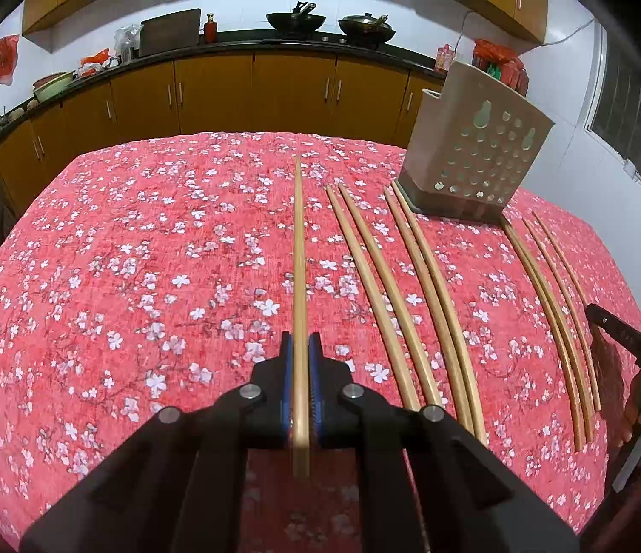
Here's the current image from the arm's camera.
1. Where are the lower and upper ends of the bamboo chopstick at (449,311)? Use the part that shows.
(481,446) and (392,183)
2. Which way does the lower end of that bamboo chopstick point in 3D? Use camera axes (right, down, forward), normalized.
(0.06, 0.78, -0.63)
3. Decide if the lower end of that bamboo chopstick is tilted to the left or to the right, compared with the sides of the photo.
right
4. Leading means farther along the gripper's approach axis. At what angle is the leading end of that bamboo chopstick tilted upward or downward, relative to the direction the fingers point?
up by 36 degrees
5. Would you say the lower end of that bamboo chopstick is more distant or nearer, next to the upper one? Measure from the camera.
nearer
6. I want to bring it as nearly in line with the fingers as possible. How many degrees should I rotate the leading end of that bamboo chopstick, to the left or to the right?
turn it right by 1 degree
